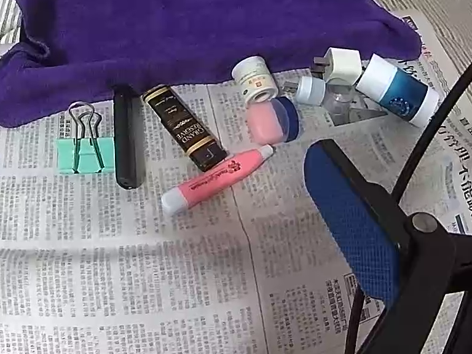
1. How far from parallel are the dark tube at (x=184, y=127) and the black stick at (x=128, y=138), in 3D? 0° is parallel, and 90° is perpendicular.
29 degrees
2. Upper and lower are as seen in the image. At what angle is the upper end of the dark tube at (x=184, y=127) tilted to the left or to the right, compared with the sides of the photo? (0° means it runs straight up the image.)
39 degrees left
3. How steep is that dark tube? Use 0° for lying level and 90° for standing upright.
1 degree
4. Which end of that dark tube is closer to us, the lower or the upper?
lower
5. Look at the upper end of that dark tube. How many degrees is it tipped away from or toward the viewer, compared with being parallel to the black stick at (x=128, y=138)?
8 degrees toward
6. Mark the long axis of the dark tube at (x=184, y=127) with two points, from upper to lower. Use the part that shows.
(x=153, y=87) and (x=216, y=166)
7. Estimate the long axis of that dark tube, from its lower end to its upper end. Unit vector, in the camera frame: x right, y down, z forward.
x=-0.62, y=-0.76, z=0.20
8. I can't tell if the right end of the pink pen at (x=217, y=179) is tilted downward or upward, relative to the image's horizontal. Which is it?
up
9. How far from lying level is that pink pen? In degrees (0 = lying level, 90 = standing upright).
1 degree
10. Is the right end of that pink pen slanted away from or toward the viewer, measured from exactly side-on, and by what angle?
21 degrees away
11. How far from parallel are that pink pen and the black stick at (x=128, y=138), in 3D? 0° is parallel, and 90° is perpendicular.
65 degrees
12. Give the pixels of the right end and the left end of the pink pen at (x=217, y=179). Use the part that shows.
(x=272, y=146) and (x=162, y=209)
